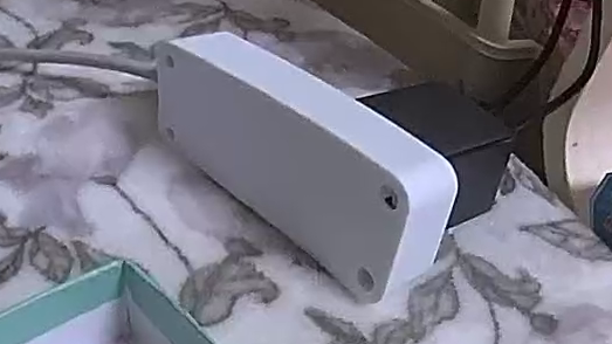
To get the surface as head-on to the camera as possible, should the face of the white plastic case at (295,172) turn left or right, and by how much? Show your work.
Normal (right, down, forward): [-0.67, 0.25, -0.69]
Result: turn it 45 degrees right
